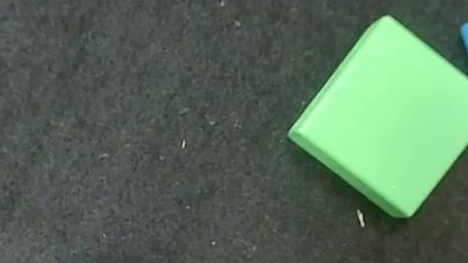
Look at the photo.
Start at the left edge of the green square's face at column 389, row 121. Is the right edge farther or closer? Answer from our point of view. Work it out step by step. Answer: Normal (right, down, forward): (0.22, -0.15, -0.96)
Result: farther
